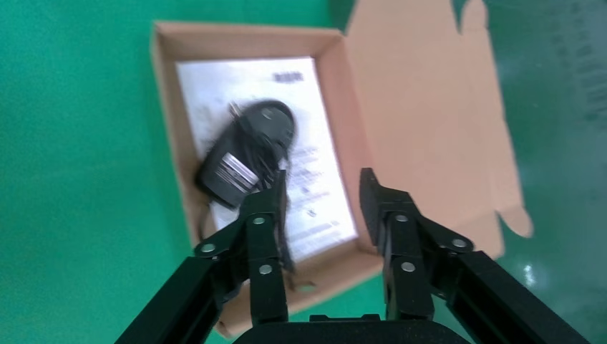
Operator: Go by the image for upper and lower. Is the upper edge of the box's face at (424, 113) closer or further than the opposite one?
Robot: further
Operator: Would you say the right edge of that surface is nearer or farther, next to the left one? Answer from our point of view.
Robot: farther
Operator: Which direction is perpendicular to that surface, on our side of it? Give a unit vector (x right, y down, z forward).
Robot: [0.41, -0.11, -0.91]
